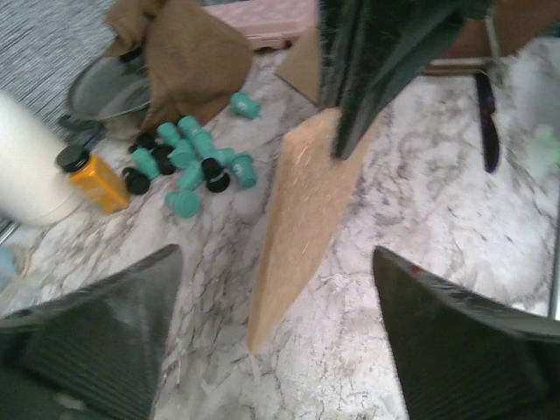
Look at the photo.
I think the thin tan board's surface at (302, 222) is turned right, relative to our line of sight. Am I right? Yes
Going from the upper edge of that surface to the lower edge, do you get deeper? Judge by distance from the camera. Yes
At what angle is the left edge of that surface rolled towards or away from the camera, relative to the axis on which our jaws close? 55° towards
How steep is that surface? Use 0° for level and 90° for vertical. 80°
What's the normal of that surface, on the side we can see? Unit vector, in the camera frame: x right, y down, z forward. x=0.82, y=0.45, z=-0.36
